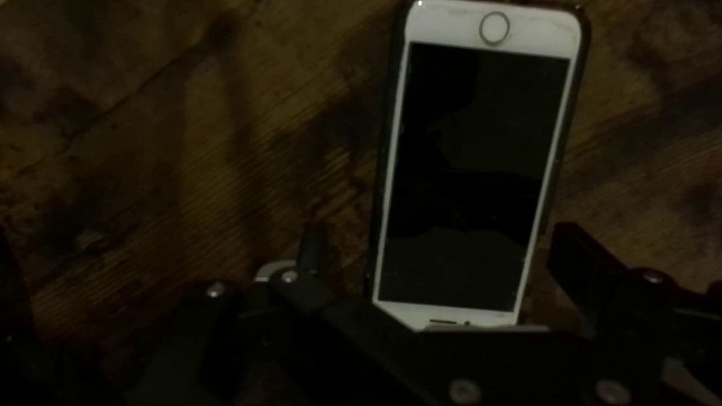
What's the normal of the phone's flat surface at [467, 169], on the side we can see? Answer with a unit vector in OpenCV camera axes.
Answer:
[0.03, 0.30, -0.95]
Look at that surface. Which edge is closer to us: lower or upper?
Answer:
upper
